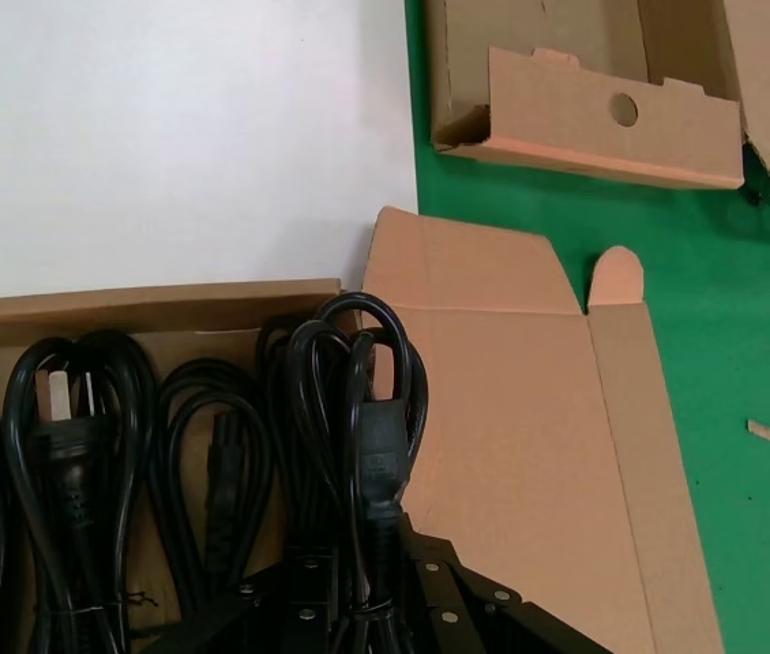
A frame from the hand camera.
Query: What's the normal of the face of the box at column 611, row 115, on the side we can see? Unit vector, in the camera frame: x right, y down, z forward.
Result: [0.38, -0.08, -0.92]
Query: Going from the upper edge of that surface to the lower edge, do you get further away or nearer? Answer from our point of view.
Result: Nearer
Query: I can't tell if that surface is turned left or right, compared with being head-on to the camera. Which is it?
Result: Right
